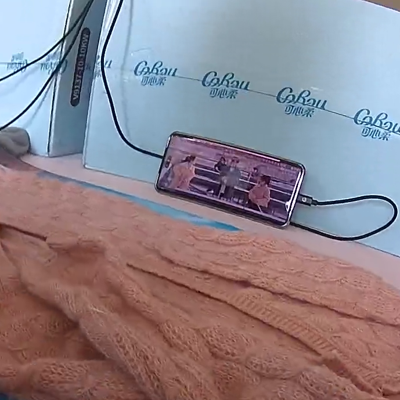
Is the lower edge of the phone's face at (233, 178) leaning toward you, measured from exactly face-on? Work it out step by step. Normal (right, down, forward): x=-0.28, y=-0.09, z=-0.95
Result: Yes.
